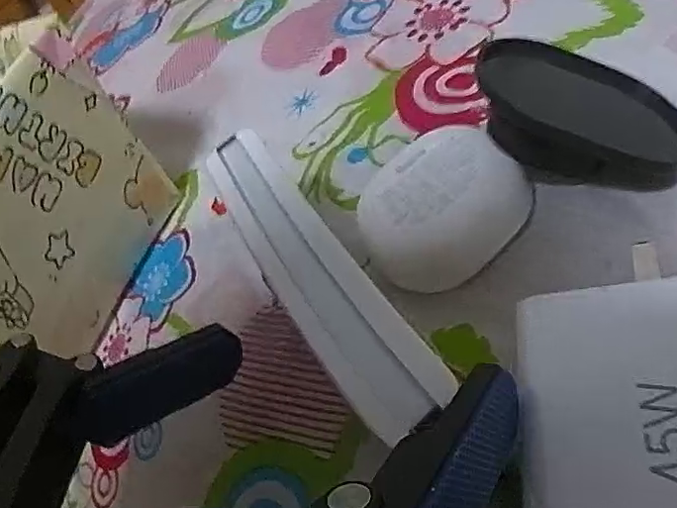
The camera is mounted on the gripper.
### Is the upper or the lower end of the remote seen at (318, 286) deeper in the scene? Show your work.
Ends: upper (226, 140); lower (426, 421)
Axis, lower to upper (right, down, forward): [-0.45, -0.53, 0.72]
Result: upper

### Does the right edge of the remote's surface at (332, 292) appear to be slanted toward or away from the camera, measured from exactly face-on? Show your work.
Normal (right, down, forward): [-0.45, -0.56, -0.70]
Result: toward

